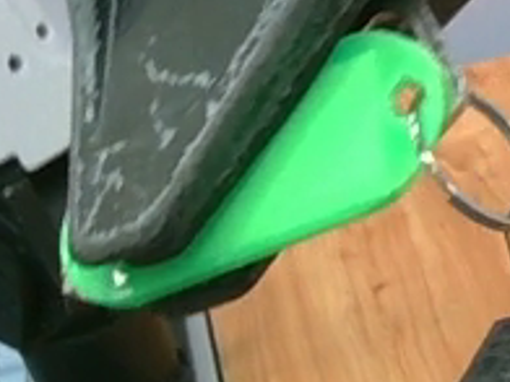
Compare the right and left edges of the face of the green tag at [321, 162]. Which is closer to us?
the right edge
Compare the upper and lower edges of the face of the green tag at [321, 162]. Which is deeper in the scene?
the upper edge
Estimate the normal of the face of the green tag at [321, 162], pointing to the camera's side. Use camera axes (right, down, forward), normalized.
(-0.53, -0.39, -0.75)
